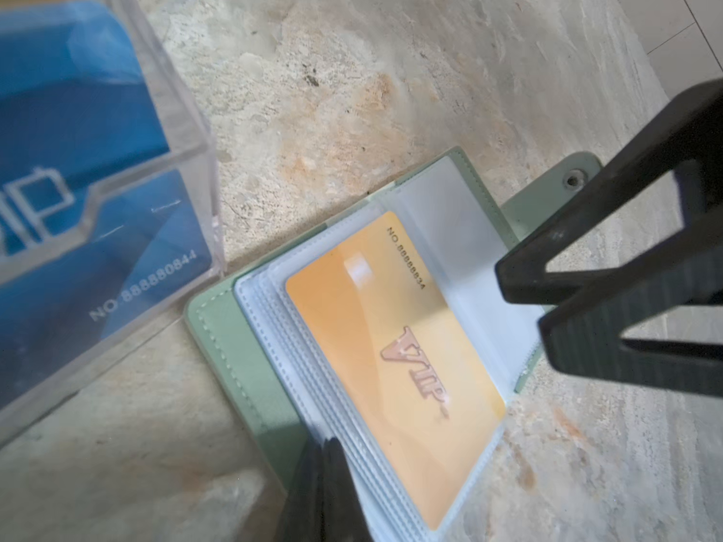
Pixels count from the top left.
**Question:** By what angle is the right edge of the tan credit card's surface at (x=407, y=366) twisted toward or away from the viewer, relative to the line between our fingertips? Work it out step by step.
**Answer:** Normal (right, down, forward): (0.54, -0.26, -0.80)
Line between the fingertips: (0.99, 0.00, 0.14)
Result: 26° away from the viewer

